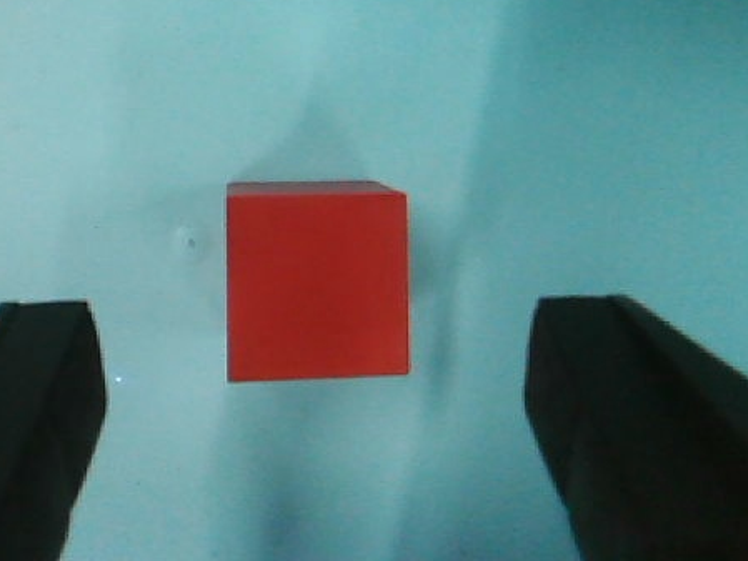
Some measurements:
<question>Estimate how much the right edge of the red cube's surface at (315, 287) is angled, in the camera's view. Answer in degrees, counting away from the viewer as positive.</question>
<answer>7</answer>
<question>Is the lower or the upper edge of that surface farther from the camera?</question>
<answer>lower</answer>
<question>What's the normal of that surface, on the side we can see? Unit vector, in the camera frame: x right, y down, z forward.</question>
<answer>[0.20, 0.15, -0.97]</answer>
